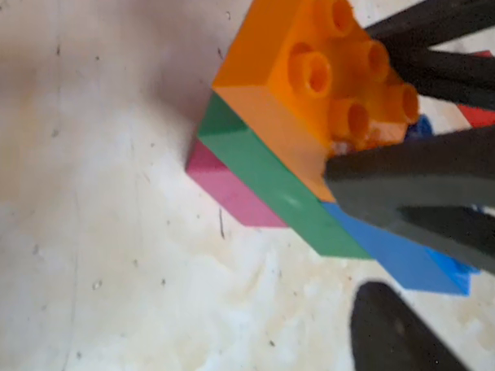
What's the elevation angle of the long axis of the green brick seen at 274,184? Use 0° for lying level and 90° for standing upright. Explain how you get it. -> Ends: upper 200,108; lower 359,271
Axis, lower to upper (right, down, forward): [-0.59, -0.53, -0.60]
Up: [0.77, -0.03, -0.64]
Result: 3°
